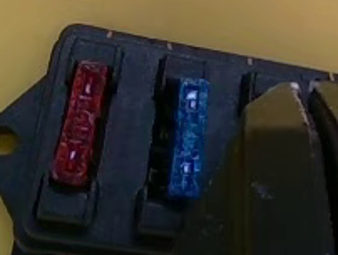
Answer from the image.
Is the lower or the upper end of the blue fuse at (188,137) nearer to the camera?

lower

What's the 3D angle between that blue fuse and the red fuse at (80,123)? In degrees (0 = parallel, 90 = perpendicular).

5 degrees

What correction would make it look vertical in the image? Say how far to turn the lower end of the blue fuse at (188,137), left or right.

turn it 6 degrees right

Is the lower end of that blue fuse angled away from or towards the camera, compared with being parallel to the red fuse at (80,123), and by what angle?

4 degrees towards

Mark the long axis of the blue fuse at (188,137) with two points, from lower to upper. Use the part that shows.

(181,198) and (195,78)

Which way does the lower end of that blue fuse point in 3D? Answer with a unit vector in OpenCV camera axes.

(-0.11, 0.95, -0.28)

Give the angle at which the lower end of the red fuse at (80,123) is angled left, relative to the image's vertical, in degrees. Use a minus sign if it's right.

12

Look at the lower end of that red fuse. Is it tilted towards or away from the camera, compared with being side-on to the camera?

towards

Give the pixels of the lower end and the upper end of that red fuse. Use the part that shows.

(68,185) and (93,62)

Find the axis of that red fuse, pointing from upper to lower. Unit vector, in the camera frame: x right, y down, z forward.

(-0.15, 0.97, -0.21)

